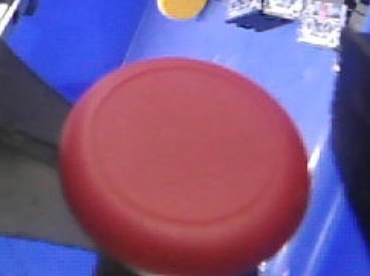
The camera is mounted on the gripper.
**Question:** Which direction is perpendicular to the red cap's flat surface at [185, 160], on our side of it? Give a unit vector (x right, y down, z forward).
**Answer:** (0.06, -0.55, -0.83)

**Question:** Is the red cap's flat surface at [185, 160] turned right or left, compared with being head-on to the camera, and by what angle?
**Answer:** 4° right

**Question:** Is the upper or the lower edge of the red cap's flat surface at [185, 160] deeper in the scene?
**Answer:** upper

